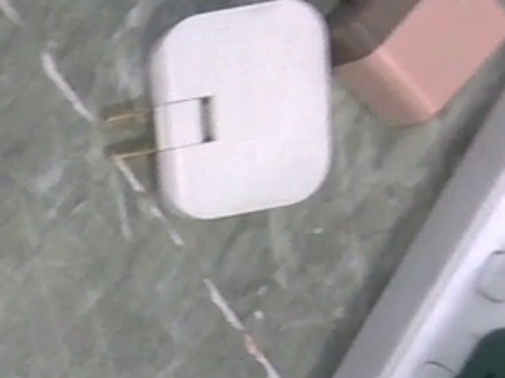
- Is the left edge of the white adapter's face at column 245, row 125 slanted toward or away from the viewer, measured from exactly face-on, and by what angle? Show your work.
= Normal (right, down, forward): (0.42, 0.00, -0.91)
Result: Toward by 24°.
